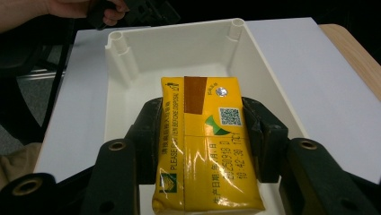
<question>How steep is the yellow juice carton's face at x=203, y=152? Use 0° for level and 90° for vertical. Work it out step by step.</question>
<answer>Normal (right, down, forward): x=0.04, y=-0.54, z=-0.84
Up: x=0.00, y=-0.55, z=-0.84
Result: 2 deg</answer>
